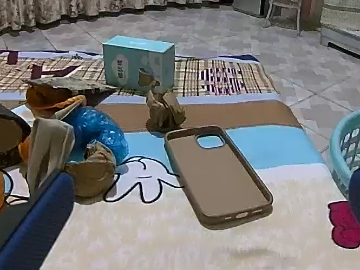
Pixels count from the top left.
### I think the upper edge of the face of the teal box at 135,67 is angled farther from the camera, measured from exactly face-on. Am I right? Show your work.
Normal (right, down, forward): (-0.36, 0.47, -0.80)
Result: No.

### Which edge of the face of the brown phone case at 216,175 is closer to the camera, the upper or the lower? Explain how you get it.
Normal (right, down, forward): (0.03, -0.84, -0.54)
Result: The lower edge.

